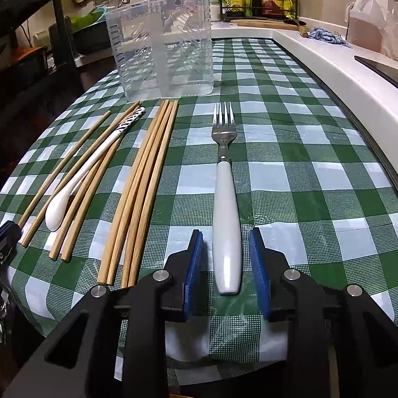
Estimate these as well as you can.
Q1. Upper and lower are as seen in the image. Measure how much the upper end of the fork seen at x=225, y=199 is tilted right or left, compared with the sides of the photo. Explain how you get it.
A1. Ends: upper x=222, y=102; lower x=228, y=295
Result: Left by 2°

